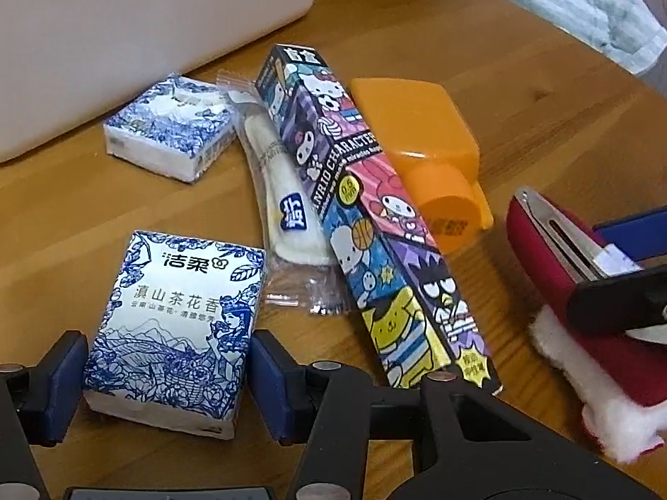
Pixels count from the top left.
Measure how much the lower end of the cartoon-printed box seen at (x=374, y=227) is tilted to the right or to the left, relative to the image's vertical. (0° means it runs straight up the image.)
Right by 26 degrees.
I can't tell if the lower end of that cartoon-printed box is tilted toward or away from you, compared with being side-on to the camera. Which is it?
Toward.
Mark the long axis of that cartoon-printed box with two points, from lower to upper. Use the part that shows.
(x=456, y=414) and (x=275, y=46)
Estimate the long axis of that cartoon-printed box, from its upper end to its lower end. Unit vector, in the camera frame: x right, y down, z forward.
[0.37, 0.83, -0.43]
